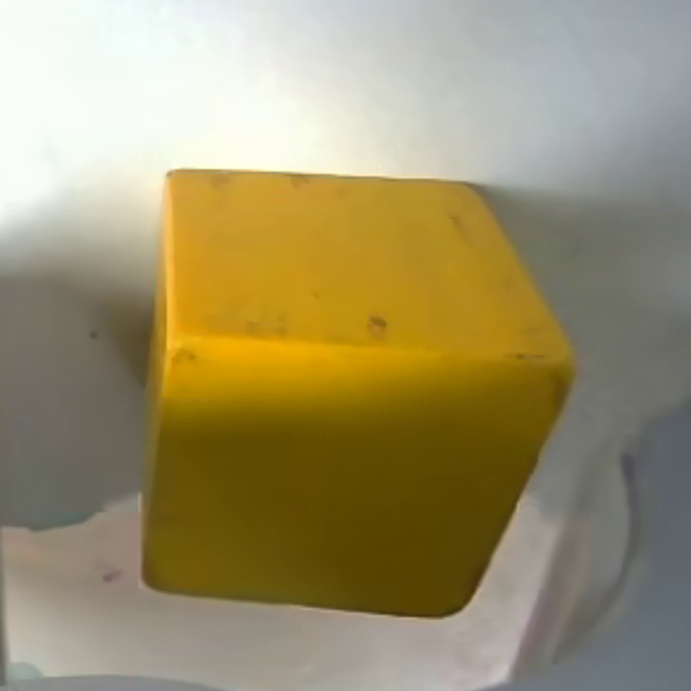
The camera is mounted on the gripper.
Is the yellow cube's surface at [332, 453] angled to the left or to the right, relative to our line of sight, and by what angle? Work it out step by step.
Normal (right, down, forward): x=0.17, y=0.51, z=-0.84
Result: 11 degrees right
